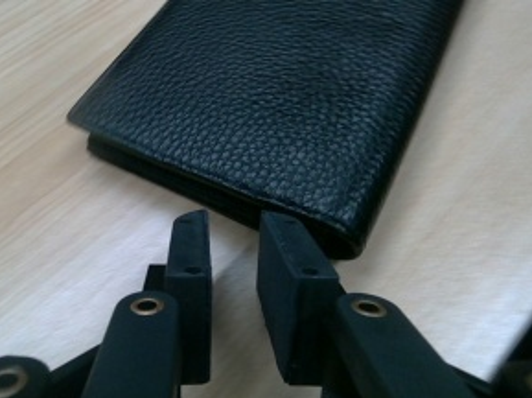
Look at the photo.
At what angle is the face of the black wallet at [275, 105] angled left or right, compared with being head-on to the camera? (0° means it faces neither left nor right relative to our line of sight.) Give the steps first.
Normal (right, down, forward): (0.02, -0.51, -0.86)
Result: 2° right

